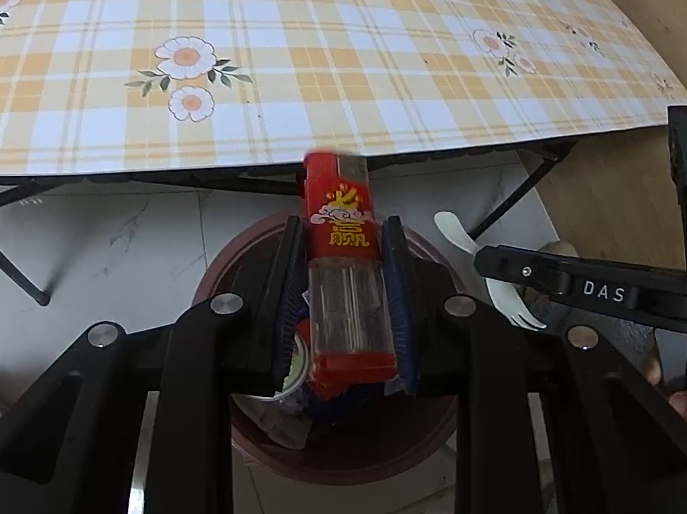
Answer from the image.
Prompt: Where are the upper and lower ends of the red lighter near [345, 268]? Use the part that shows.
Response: [329, 150] and [362, 384]

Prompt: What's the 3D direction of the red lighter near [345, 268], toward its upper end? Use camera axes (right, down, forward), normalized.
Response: (-0.12, -0.89, 0.45)

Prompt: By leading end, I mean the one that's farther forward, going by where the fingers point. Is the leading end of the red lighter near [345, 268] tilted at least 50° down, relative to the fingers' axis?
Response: no

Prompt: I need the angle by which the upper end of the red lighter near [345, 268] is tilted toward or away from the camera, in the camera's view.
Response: away from the camera by 27°

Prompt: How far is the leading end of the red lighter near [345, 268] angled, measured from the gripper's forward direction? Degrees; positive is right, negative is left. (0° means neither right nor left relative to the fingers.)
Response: -7

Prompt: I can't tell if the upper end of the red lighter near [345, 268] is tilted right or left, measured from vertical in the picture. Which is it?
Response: left

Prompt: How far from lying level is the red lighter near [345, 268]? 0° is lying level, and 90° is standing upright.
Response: 7°

